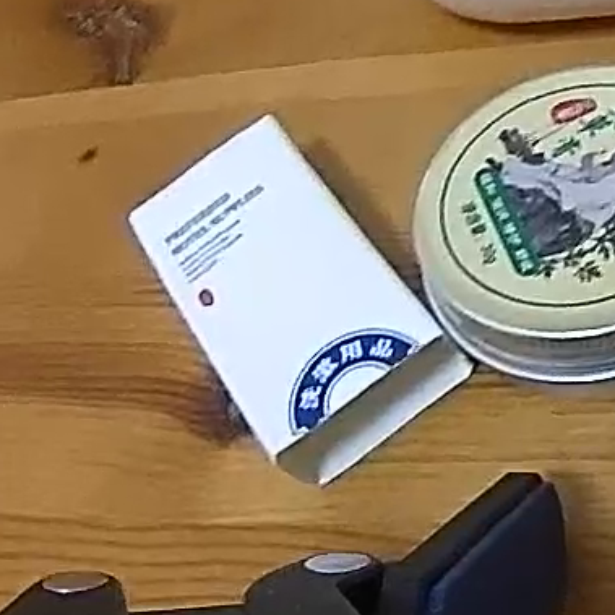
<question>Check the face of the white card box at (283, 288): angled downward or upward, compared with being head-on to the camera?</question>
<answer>upward</answer>
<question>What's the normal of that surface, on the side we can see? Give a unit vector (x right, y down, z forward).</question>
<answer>[-0.37, -0.53, -0.76]</answer>
